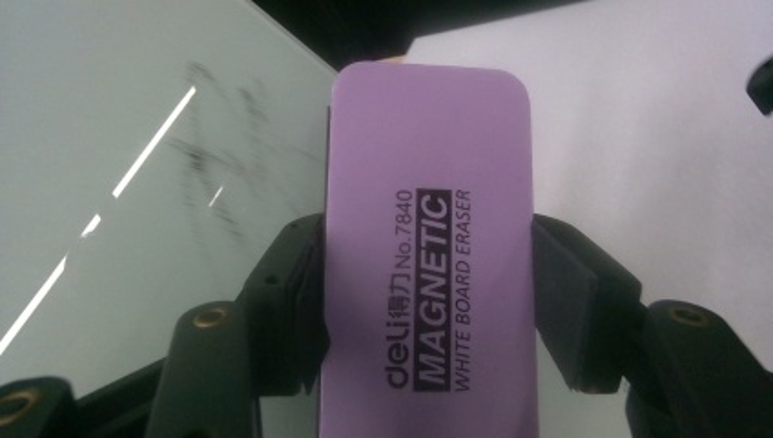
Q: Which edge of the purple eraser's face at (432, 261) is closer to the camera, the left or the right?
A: Left.
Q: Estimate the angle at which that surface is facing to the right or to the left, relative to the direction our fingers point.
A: Right by 5 degrees.
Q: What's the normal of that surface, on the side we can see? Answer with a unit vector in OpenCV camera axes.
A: [0.08, -0.13, -0.99]
